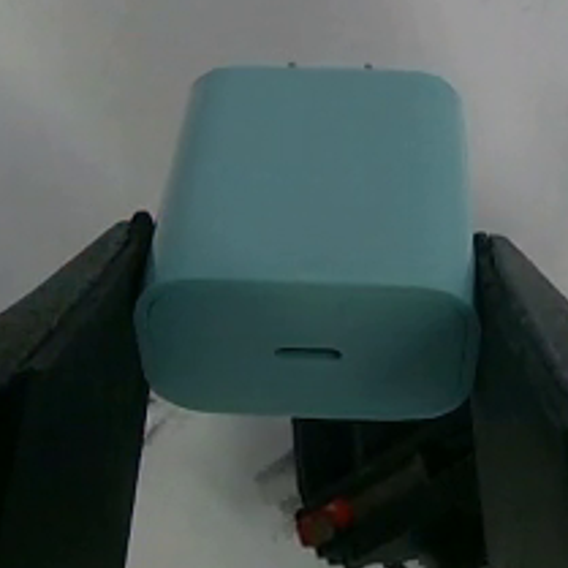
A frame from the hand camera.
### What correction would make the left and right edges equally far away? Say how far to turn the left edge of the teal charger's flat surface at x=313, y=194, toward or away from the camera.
0°

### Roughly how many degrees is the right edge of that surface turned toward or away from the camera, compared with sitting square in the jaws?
away by 1°

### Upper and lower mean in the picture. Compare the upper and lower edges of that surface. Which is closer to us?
lower

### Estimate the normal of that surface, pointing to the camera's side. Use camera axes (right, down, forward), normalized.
[-0.02, -0.68, -0.73]

